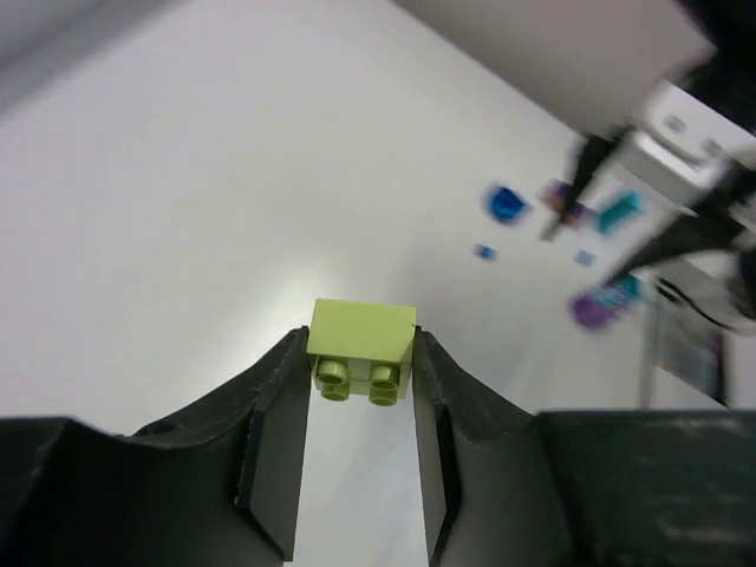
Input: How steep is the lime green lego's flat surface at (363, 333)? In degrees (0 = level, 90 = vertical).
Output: 19°
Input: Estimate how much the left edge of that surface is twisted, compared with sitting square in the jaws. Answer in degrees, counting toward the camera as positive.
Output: 3
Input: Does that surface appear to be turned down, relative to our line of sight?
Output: no
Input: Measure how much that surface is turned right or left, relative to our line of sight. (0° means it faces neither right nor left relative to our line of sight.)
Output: 0°
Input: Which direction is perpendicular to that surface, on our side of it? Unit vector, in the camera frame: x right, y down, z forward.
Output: (0.03, -0.51, -0.86)
